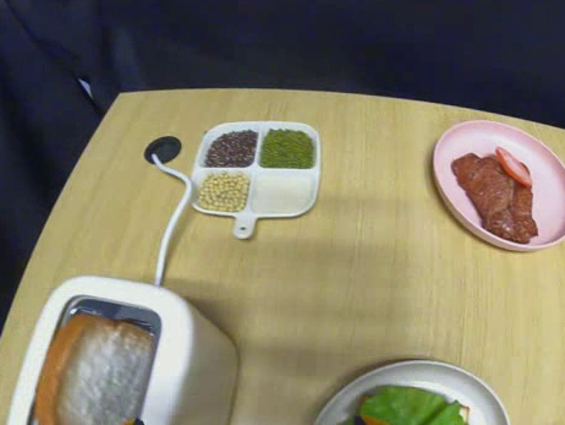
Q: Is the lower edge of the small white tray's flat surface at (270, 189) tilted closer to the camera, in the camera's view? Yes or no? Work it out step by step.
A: Normal (right, down, forward): x=-0.09, y=-0.55, z=-0.83
Result: Yes
